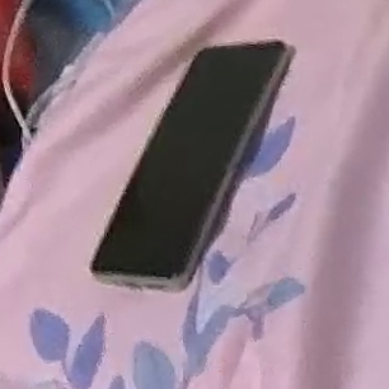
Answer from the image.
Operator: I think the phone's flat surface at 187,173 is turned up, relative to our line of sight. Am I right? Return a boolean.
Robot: true
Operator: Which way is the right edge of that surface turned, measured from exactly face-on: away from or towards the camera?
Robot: towards the camera
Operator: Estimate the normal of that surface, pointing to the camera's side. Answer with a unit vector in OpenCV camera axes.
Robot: [-0.49, -0.60, -0.64]
